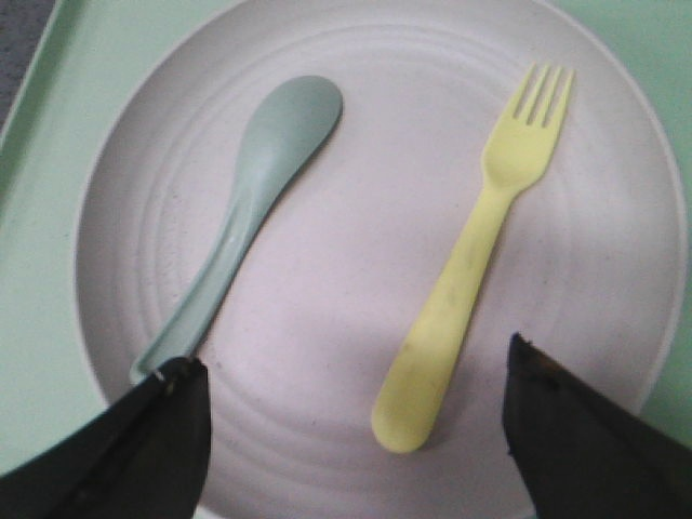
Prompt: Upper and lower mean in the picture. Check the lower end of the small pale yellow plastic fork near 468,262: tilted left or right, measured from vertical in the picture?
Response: Left.

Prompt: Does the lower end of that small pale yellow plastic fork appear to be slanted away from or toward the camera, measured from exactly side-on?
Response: Toward the camera.

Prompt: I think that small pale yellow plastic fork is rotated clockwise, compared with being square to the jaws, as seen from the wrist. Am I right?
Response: Yes.

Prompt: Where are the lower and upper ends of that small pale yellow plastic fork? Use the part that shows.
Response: 385,448 and 557,67

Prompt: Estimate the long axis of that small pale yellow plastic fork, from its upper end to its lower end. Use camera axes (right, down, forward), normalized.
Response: x=-0.44, y=0.88, z=-0.18

